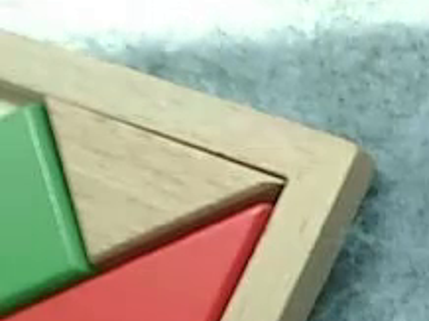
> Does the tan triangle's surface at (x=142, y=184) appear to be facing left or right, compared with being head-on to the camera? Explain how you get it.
Normal (right, down, forward): (-0.45, -0.39, -0.80)
Result: left
